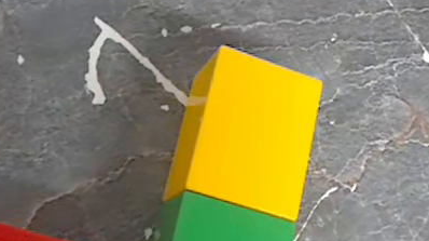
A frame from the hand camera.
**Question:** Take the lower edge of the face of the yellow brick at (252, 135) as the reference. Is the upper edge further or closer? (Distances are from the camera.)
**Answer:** further

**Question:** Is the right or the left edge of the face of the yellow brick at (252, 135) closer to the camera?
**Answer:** the left edge

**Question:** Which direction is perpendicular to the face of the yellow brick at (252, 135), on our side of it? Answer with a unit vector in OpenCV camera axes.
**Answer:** x=0.25, y=-0.19, z=-0.95

